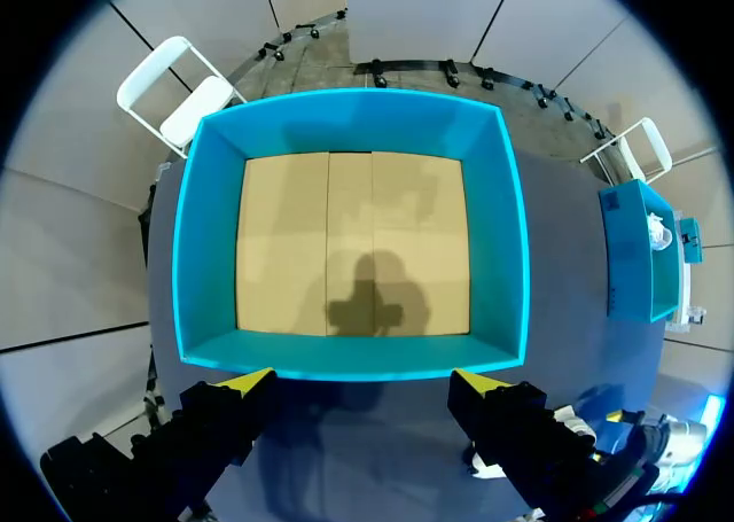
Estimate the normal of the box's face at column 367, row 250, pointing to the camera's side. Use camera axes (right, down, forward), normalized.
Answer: [0.01, -0.08, -1.00]
